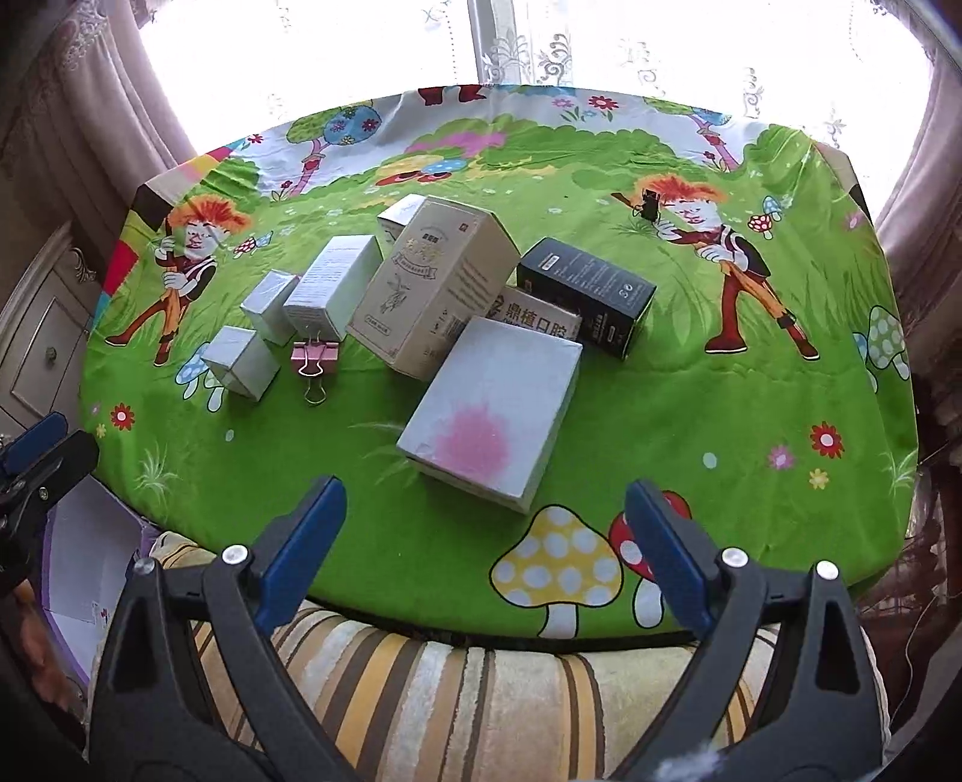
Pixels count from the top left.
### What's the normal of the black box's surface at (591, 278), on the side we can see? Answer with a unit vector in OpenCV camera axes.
x=-0.09, y=-0.50, z=-0.86

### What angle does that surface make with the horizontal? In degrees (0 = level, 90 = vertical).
1 deg

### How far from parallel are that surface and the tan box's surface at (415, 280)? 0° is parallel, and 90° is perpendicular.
27 deg

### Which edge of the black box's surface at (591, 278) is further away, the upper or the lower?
upper

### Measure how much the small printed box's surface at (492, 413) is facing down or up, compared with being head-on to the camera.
25 deg up

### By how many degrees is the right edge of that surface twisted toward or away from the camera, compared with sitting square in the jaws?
7 deg toward

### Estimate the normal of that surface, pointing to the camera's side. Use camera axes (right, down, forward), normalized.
x=-0.13, y=-0.48, z=-0.87

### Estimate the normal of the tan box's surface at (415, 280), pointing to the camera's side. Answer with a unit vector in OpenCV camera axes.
x=-0.39, y=-0.15, z=-0.91

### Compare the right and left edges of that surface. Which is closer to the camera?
right

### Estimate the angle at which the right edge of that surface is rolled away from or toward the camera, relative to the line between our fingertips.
23 deg toward

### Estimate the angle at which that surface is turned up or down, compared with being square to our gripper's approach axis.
27 deg up

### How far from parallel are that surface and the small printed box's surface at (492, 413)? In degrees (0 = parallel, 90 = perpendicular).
24 deg

